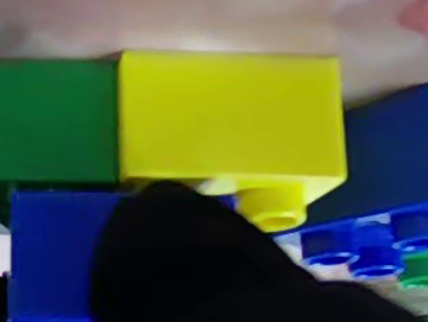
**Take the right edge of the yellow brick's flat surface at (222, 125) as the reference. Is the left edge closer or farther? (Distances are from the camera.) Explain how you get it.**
Normal (right, down, forward): x=0.32, y=-0.19, z=-0.93
Result: closer

